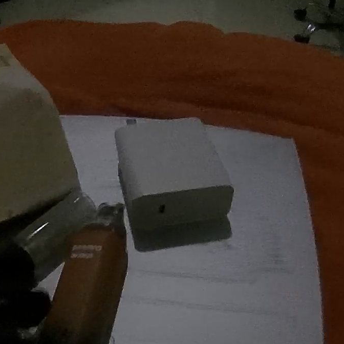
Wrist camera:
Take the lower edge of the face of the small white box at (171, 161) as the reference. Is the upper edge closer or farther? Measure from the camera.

farther

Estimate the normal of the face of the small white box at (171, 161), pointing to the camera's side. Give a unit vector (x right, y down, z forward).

[0.02, -0.71, -0.71]

